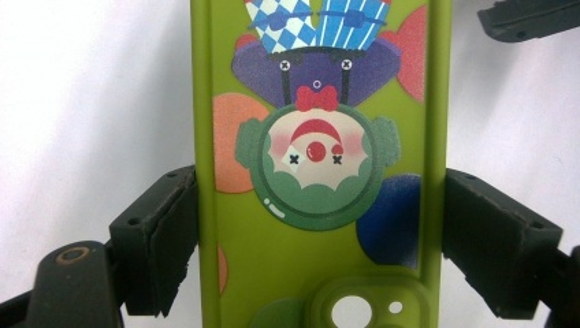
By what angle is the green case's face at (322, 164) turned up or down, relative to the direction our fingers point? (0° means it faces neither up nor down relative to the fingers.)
up by 13 degrees
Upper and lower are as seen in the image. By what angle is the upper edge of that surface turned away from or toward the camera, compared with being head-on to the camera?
toward by 4 degrees
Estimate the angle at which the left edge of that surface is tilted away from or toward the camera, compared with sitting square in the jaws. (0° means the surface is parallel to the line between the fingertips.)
away by 1 degree
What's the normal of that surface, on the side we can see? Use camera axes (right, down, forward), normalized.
(-0.02, 0.07, -1.00)
